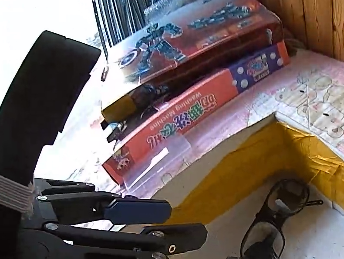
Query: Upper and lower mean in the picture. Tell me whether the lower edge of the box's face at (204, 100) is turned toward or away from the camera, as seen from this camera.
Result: Away.
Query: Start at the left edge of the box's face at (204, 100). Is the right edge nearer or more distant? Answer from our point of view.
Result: More distant.
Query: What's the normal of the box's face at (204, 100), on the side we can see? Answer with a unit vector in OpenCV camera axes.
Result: [0.31, 0.23, -0.92]
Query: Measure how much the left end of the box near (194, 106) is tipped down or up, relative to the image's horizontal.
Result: 36° down.
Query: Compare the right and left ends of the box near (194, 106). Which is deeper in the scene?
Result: Right.
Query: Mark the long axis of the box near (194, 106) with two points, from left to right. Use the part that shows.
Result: (109, 175) and (287, 48)
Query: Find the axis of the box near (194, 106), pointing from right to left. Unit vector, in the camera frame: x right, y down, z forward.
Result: [-0.80, 0.59, -0.13]
